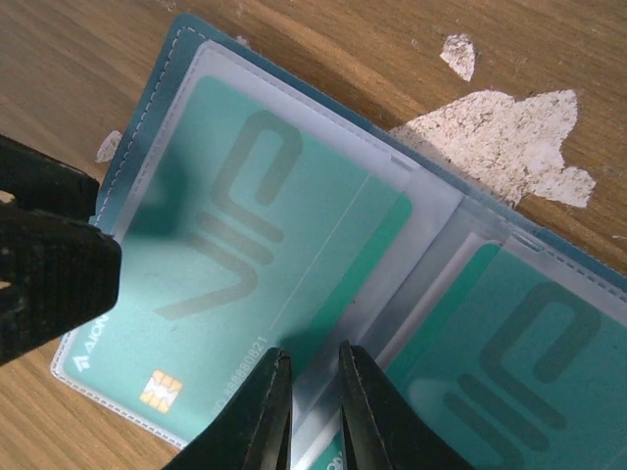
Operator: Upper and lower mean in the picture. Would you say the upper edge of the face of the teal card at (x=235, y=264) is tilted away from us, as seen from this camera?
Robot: No.
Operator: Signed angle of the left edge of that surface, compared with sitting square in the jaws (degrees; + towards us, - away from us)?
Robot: -6
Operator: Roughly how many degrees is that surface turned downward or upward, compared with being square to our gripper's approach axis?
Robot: Upward by 16 deg.
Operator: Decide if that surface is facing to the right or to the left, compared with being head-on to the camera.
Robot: To the left.
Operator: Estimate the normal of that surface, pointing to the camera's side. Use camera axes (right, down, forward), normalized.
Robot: x=-0.12, y=0.18, z=-0.98
